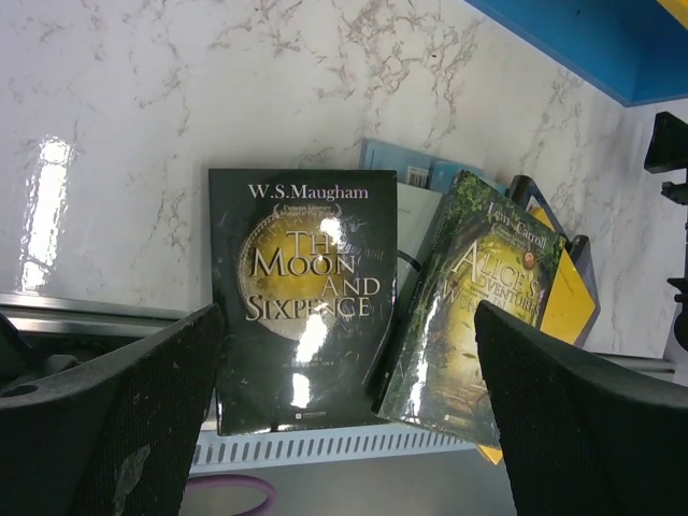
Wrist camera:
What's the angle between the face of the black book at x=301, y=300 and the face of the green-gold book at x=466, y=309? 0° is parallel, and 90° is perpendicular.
18 deg.
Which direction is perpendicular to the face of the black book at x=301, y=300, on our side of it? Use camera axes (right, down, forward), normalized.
(0.16, 0.06, -0.98)
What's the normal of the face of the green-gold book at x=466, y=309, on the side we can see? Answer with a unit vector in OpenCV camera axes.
(0.45, 0.01, -0.89)
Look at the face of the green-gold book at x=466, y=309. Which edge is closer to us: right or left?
Left.
